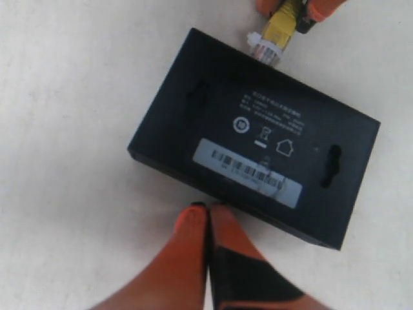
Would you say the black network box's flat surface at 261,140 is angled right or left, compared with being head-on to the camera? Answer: Right
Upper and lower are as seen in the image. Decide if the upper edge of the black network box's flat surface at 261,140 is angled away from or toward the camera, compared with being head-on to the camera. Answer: Away
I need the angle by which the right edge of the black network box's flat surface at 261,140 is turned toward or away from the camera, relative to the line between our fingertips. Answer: 7° away
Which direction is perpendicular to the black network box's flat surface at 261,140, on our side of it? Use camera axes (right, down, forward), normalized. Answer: [0.13, -0.14, -0.98]
